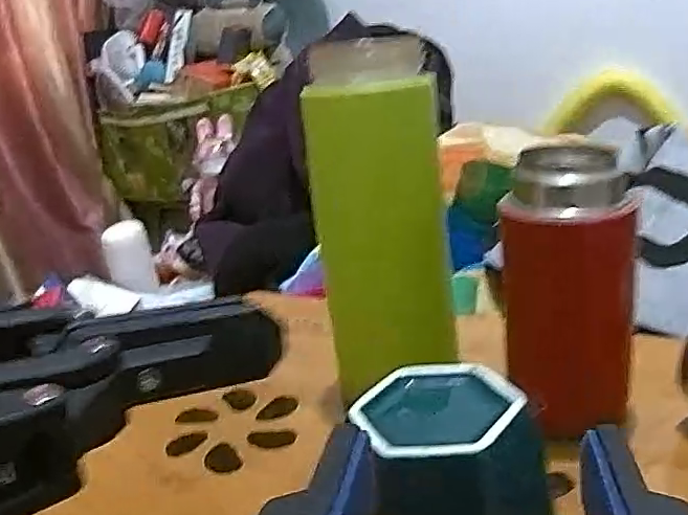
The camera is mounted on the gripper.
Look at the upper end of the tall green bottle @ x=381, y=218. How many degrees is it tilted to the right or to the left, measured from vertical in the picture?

To the left by 7°

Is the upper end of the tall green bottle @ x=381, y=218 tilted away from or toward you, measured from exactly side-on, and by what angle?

Toward me by 17°

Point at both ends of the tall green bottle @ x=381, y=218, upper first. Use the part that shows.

x=361, y=37 and x=405, y=399

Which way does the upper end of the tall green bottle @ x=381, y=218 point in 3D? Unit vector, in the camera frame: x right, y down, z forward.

[-0.14, -0.94, -0.32]

